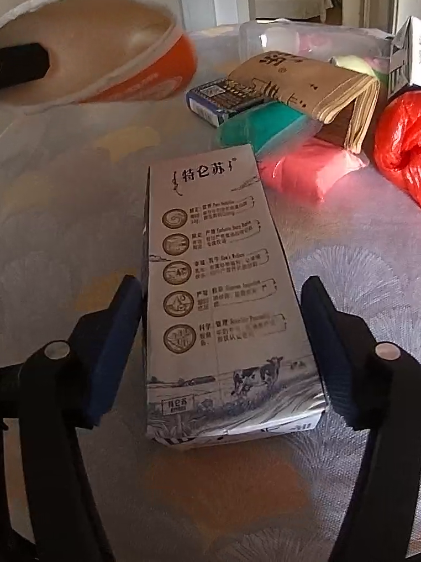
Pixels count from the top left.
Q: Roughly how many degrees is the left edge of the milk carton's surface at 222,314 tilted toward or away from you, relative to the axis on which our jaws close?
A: 7 degrees away.
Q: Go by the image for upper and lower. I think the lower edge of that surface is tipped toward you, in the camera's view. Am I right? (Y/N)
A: Y
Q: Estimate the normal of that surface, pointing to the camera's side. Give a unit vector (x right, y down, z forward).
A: x=-0.14, y=-0.55, z=-0.82
